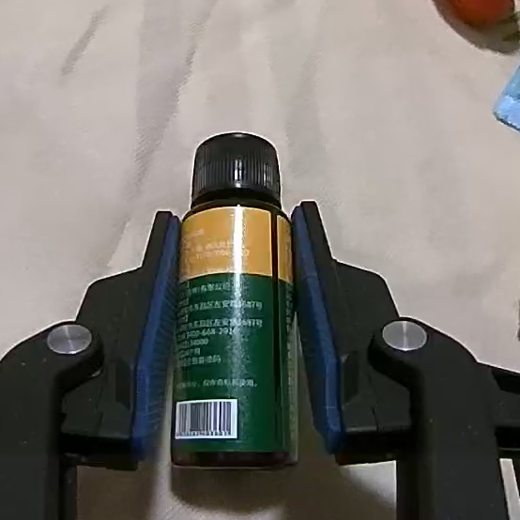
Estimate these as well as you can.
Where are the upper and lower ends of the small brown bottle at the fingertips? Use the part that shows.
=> (242, 133) and (227, 469)
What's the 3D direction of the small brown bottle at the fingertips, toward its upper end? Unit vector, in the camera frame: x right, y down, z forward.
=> (0.02, -0.93, 0.38)
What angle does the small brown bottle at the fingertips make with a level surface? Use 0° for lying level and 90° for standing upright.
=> 1 deg
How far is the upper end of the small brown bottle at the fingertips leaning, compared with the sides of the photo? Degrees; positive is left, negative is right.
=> -3
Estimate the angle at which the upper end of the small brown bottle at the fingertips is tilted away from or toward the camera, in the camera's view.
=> 20 deg away
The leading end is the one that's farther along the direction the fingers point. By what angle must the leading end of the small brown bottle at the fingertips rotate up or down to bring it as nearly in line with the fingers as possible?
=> turn it 35 deg down
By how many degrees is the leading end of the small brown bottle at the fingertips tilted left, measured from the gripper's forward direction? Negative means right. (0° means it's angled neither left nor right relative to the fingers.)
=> -3
